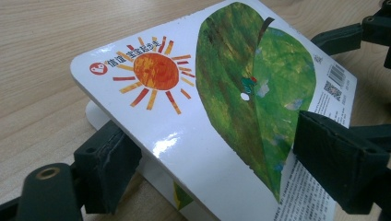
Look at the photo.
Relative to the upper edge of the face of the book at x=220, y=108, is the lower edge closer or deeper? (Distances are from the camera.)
closer
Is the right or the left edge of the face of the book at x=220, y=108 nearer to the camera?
left
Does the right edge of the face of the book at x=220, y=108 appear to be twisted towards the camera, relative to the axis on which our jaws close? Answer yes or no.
no
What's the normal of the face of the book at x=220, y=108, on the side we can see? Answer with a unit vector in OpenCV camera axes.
x=0.34, y=-0.45, z=-0.82
